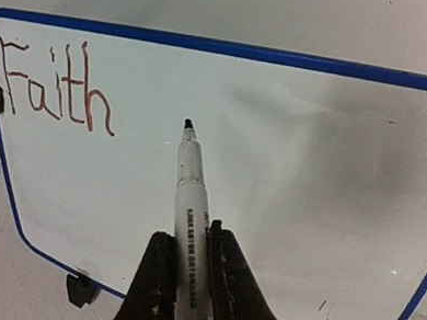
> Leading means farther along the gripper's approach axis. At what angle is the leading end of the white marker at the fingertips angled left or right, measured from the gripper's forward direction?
0 deg.
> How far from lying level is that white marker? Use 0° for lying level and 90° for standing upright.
24 deg.
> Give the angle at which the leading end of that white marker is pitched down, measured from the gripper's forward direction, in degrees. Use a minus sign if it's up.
4
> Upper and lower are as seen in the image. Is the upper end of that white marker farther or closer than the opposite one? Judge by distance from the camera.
Farther.
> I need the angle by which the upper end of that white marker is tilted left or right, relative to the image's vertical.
1 deg left.
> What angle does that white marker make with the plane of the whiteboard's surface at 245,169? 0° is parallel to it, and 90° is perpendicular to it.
65 deg.
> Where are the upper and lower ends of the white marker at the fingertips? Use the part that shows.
190,119 and 194,319
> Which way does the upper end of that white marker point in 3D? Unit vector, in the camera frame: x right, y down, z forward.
x=-0.06, y=-0.61, z=0.79
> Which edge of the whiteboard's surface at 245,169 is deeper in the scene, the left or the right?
Left.
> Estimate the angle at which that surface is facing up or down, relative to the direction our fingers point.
11 deg up.
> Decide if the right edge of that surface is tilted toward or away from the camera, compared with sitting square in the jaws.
Toward.
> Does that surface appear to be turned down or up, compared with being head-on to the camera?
Down.
